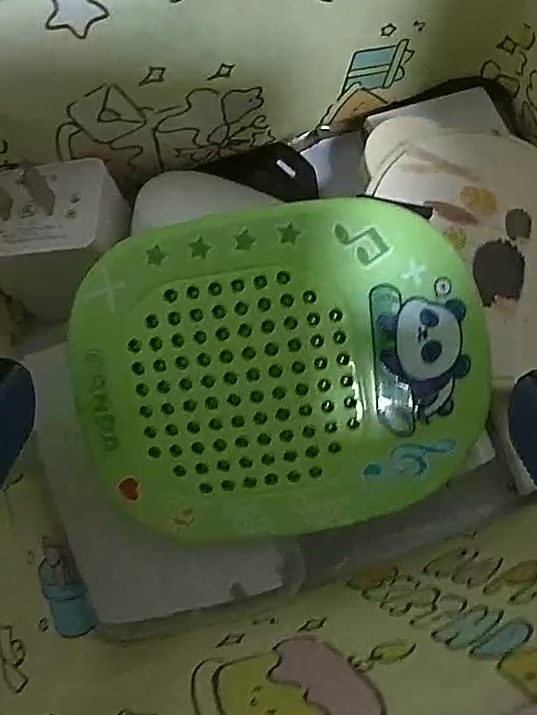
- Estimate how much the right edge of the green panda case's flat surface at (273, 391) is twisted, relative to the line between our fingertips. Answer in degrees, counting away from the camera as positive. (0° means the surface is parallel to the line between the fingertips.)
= -1
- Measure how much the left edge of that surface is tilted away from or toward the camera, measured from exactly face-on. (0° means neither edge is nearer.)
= toward by 1 degree
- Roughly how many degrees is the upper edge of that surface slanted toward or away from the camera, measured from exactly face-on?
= toward by 11 degrees
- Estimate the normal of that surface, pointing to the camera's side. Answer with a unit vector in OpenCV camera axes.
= (0.00, 0.14, -0.99)
